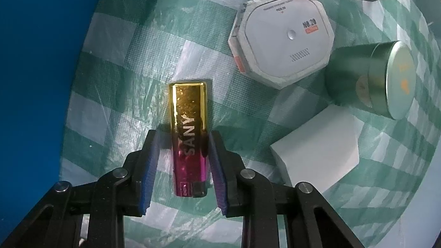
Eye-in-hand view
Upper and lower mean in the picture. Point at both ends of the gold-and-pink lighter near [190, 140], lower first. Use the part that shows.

[191, 197] and [189, 81]

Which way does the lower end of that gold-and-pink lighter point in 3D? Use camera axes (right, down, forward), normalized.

[-0.01, 0.96, 0.29]

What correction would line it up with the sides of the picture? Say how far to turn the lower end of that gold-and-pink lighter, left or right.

turn it 1 deg left

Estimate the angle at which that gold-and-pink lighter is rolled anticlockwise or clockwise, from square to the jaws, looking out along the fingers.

2 deg anticlockwise

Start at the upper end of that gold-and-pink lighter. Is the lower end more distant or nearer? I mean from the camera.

more distant

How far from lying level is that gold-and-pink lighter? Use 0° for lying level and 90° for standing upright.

1 deg

